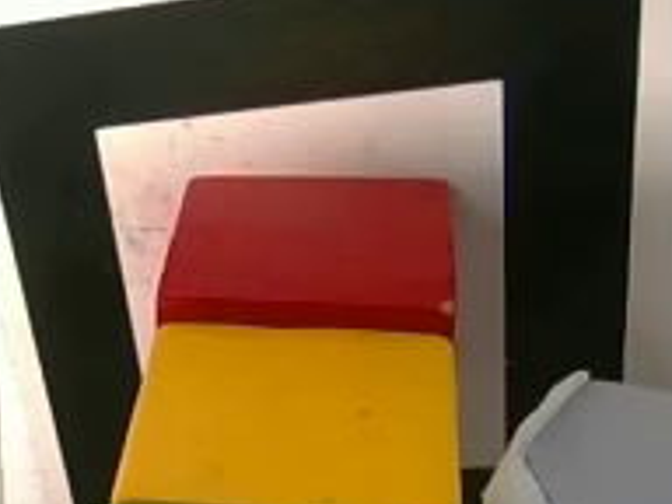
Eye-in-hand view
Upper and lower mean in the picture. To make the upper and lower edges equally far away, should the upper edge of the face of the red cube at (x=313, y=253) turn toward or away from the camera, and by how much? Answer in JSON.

{"turn": "toward", "degrees": 63}

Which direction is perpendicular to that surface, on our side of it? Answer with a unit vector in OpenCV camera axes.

(0.03, -0.89, -0.46)

